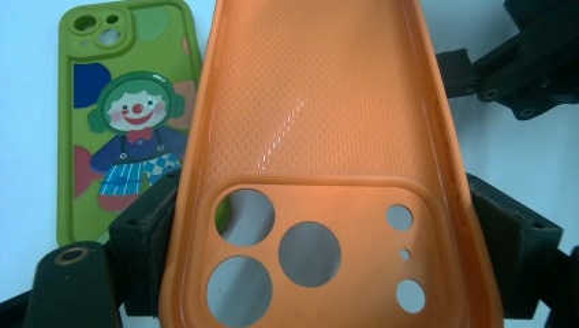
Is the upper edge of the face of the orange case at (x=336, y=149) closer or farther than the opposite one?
farther
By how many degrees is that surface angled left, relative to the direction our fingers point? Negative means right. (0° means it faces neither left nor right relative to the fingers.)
-2
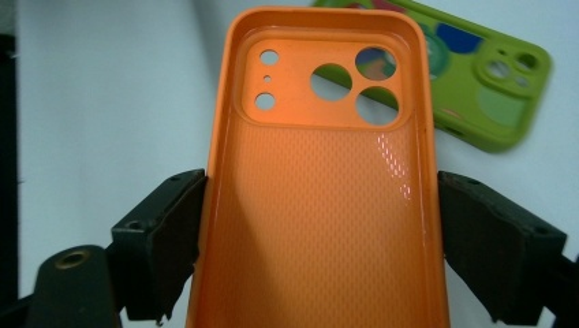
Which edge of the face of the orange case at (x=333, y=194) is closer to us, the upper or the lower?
lower
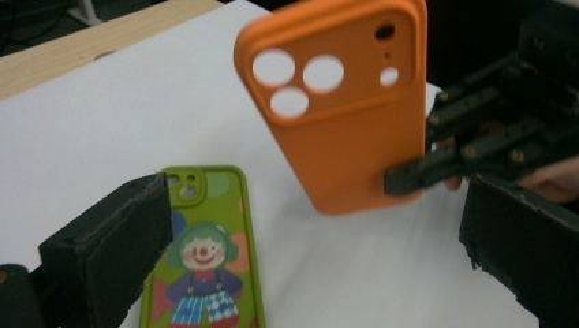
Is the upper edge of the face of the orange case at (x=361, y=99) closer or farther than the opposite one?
closer
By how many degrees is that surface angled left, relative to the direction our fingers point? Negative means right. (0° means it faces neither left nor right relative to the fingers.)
-3
